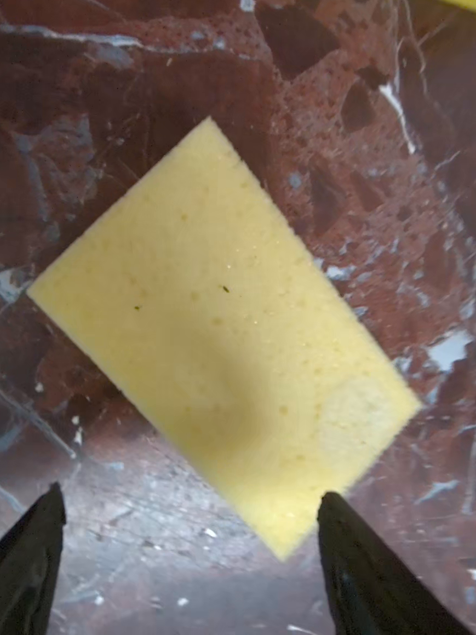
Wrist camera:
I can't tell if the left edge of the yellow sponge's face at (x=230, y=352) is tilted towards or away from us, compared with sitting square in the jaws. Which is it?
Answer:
Towards us
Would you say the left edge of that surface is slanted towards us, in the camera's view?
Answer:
Yes
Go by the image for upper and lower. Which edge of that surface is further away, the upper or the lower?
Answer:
The lower edge
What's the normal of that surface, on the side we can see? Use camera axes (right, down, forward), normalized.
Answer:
(0.31, 0.11, -0.94)
